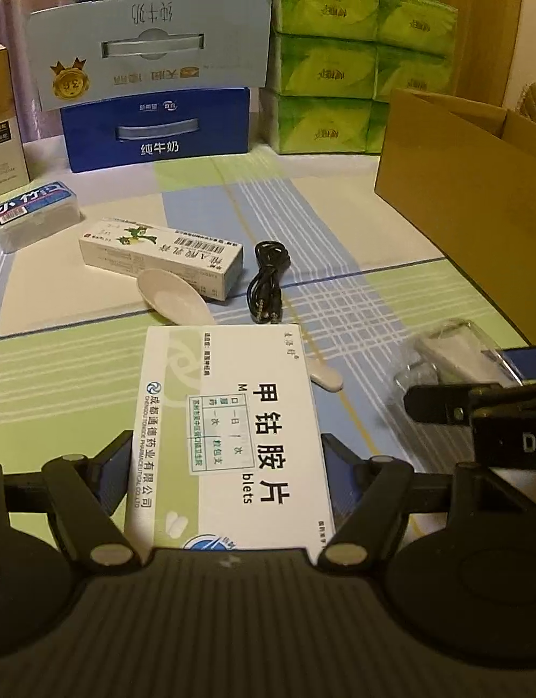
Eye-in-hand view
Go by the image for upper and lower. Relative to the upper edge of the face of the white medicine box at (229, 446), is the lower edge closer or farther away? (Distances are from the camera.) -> closer
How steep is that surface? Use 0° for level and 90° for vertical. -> 1 degree
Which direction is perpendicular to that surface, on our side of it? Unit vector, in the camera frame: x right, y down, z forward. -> (0.08, -0.64, -0.76)
